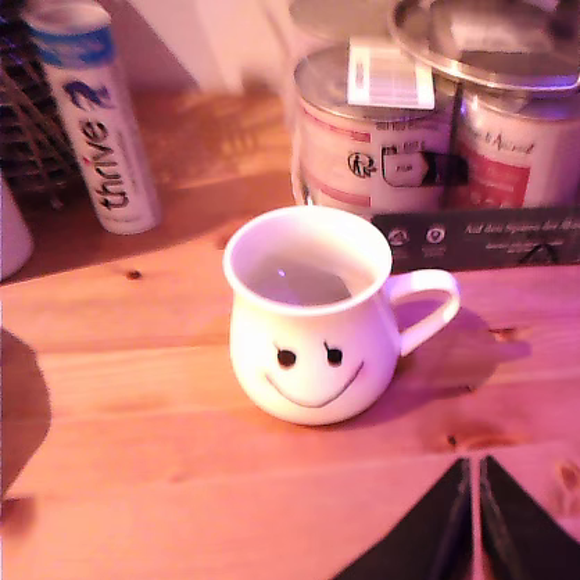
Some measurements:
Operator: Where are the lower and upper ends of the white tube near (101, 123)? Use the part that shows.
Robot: (136, 233) and (64, 0)
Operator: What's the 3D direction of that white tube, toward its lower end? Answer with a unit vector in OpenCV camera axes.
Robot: [0.06, 0.70, 0.71]
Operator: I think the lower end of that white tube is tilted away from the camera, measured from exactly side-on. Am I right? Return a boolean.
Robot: True
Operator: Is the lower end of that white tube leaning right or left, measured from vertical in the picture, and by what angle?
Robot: Right by 17 degrees
